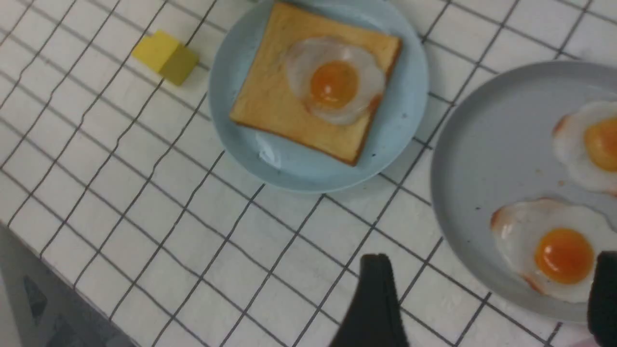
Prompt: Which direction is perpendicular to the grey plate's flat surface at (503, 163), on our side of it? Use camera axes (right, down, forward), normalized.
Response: x=-0.24, y=-0.20, z=-0.95

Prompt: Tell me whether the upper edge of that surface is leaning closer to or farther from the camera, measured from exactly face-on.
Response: farther

